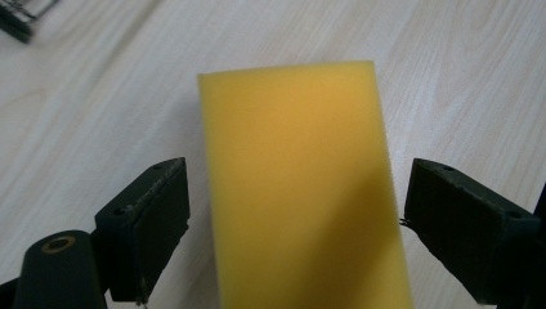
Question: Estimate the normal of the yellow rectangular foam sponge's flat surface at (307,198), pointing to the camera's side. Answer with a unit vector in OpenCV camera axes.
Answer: [0.09, -0.13, -0.99]

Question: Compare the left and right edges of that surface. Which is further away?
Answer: right

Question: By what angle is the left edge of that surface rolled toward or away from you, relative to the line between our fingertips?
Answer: toward by 5 deg

